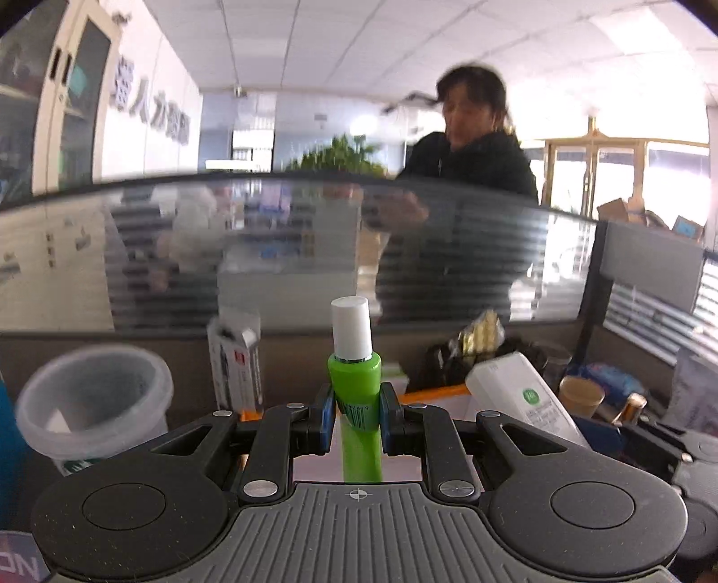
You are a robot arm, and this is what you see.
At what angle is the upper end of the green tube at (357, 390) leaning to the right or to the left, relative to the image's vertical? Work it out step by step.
Ends: upper (348, 296); lower (366, 483)
Result: 5 degrees left
